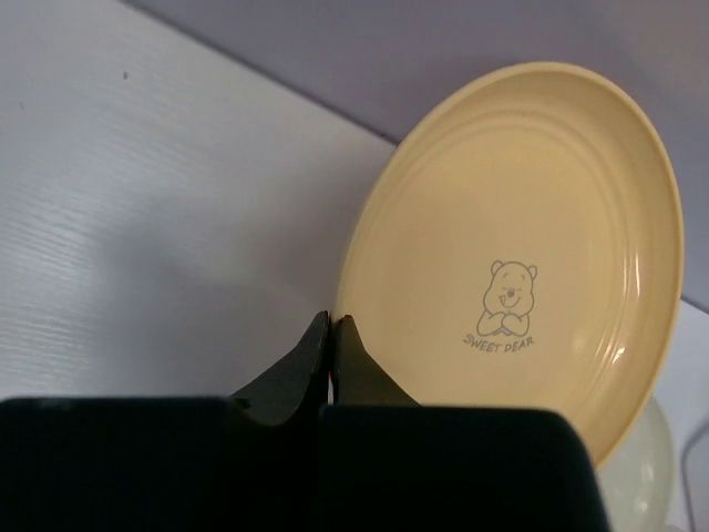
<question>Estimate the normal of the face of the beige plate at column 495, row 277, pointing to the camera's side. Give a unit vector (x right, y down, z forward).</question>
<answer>x=0.38, y=0.17, z=-0.91</answer>
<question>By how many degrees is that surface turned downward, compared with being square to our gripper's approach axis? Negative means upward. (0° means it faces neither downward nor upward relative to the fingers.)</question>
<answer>-39</answer>
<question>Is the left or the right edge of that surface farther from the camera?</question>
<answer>the right edge</answer>
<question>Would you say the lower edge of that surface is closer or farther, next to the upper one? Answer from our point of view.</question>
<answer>farther</answer>
